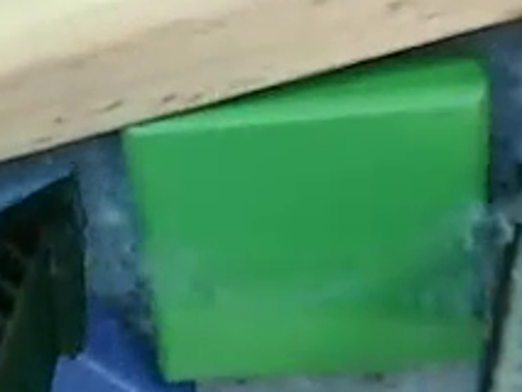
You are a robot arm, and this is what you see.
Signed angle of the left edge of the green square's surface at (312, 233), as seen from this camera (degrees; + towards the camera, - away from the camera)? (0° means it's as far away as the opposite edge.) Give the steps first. Normal (right, down, forward): x=0.03, y=0.58, z=-0.82
Result: 5
